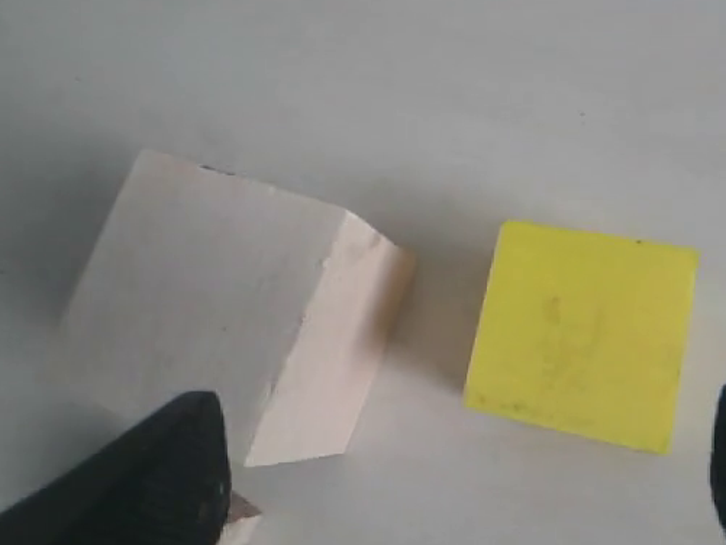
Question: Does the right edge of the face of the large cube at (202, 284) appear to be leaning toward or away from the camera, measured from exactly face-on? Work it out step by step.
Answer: Normal (right, down, forward): (-0.35, -0.24, -0.91)
Result: Toward the camera.

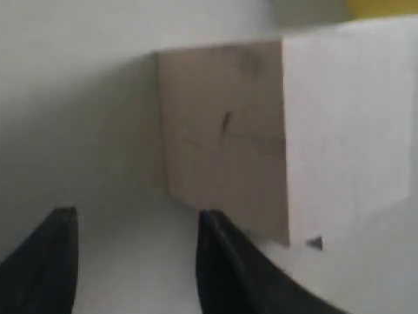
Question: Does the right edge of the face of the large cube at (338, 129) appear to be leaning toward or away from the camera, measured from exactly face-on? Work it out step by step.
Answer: Normal (right, down, forward): (0.67, 0.14, -0.73)
Result: Away from the camera.

